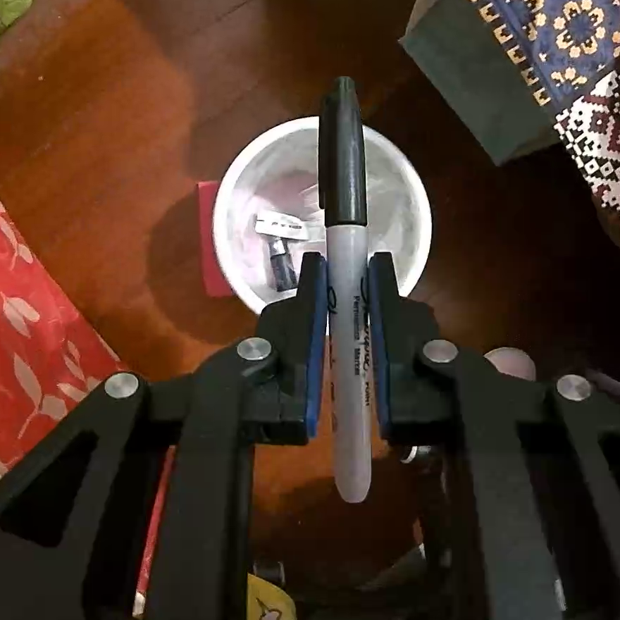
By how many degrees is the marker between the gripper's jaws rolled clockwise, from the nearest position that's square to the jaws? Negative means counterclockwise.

-2

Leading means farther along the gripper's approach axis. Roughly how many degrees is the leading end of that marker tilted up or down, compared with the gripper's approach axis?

up by 55°

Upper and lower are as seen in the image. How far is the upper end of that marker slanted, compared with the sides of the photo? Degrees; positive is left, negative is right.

2

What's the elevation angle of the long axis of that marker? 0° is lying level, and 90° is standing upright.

7°

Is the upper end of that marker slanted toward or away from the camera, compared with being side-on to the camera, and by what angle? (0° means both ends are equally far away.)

away by 3°

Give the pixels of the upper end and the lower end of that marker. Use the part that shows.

(341,77) and (353,502)

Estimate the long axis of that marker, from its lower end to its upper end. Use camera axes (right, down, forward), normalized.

x=-0.01, y=-1.00, z=0.00

